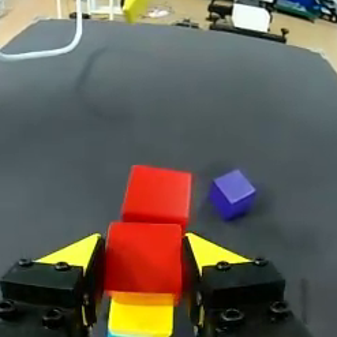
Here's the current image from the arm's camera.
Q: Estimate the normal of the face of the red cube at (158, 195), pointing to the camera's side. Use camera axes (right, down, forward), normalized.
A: [0.04, -0.59, -0.80]
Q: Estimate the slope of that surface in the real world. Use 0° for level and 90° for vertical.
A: 5°
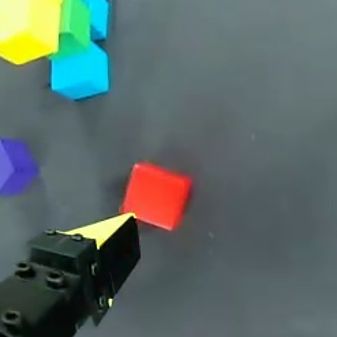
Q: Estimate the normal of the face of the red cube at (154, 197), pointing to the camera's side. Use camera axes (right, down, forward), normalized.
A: [-0.20, 0.01, -0.98]
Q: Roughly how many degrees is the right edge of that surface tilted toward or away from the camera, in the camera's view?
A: Toward by 14°
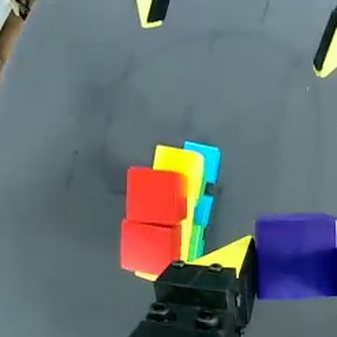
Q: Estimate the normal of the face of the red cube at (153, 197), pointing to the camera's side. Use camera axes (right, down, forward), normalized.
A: [-0.23, -0.11, -0.97]
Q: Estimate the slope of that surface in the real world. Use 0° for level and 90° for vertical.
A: 2°
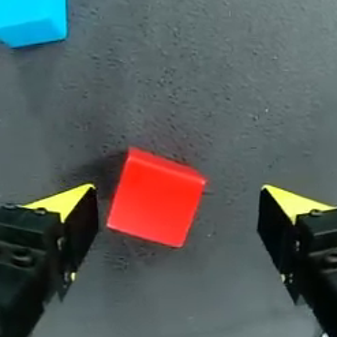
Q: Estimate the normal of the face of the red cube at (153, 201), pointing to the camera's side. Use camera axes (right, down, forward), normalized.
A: [0.14, 0.20, -0.97]
